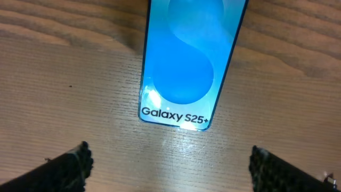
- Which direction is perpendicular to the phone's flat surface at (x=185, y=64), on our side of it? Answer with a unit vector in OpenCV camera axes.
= [-0.04, 0.43, -0.90]
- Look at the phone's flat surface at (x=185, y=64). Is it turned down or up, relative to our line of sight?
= down
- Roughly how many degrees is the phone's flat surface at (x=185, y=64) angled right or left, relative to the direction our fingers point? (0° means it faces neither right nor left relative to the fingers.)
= 1 degree left
